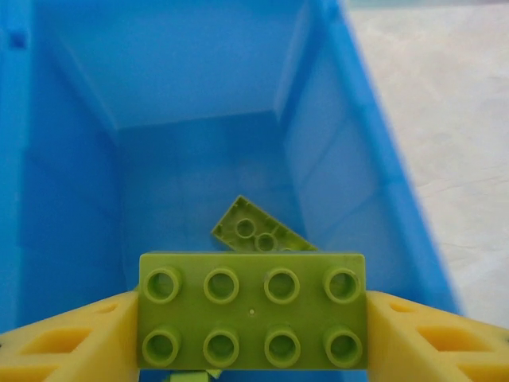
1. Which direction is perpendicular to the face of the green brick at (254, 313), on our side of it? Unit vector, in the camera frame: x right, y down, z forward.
(0.01, -0.07, -1.00)
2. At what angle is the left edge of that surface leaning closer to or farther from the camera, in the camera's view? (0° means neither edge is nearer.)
0°
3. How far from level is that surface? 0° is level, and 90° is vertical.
17°
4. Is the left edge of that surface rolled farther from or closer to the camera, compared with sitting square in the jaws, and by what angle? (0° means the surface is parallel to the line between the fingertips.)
0°
